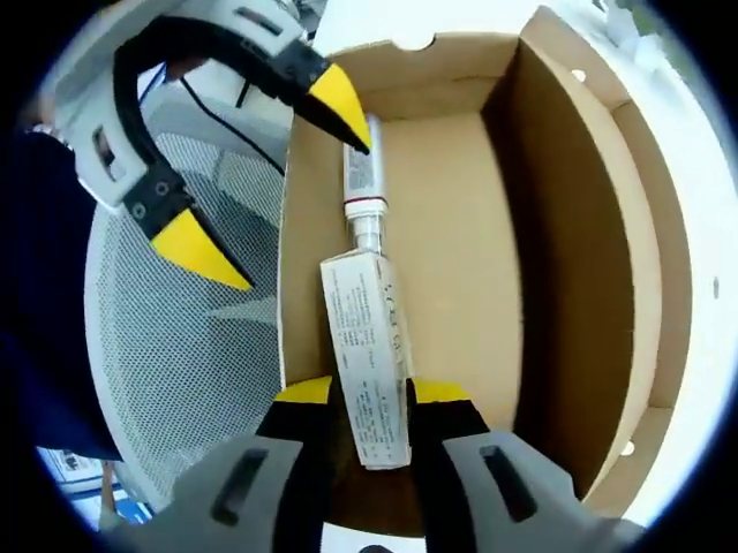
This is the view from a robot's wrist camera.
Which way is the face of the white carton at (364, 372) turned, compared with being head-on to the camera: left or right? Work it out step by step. Normal (right, down, forward): [-0.24, -0.10, -0.97]
Result: left
